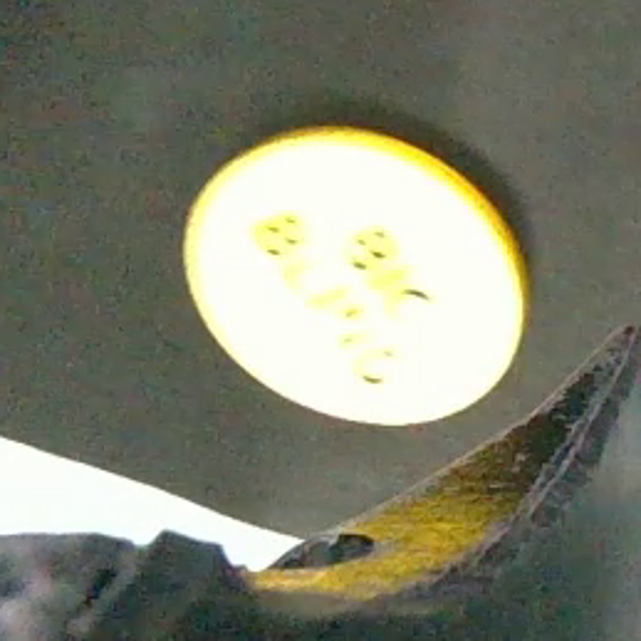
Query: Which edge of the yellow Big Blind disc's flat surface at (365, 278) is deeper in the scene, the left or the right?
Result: Left.
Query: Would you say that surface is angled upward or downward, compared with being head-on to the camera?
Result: Down.
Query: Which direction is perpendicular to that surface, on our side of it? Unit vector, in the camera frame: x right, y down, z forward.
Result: (-0.38, 0.51, -0.78)
